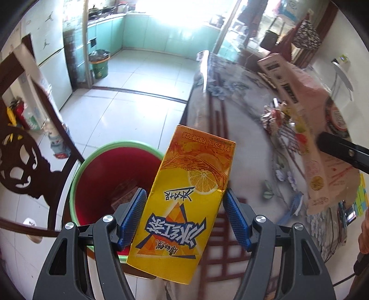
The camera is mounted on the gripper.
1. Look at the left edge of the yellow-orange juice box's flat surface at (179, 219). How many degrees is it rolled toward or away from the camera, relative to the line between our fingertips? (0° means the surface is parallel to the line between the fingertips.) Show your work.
Normal (right, down, forward): (0.02, -0.43, -0.90)
Line between the fingertips: (1.00, 0.01, 0.01)
Result: toward by 1°
